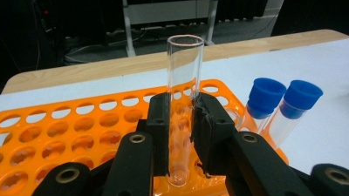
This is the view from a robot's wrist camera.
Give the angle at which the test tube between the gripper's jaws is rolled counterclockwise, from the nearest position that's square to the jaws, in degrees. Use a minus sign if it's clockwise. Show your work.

Ends: lower [176, 185]; upper [187, 35]
Axis, upper to lower (right, down, forward): [-0.04, 0.88, 0.47]
Fingers: [-0.05, -0.28, 0.96]
Result: -1

